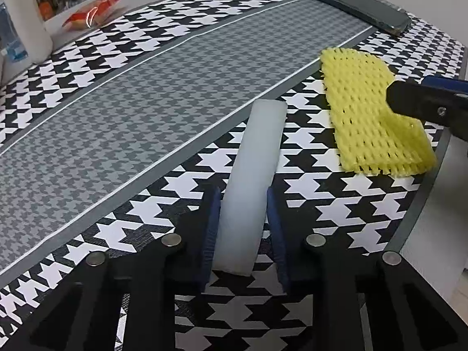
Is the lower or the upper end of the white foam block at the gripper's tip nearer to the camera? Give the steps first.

Ends: upper column 271, row 99; lower column 228, row 273
Axis, lower to upper (right, down, forward): [0.25, -0.86, 0.46]
Result: the lower end

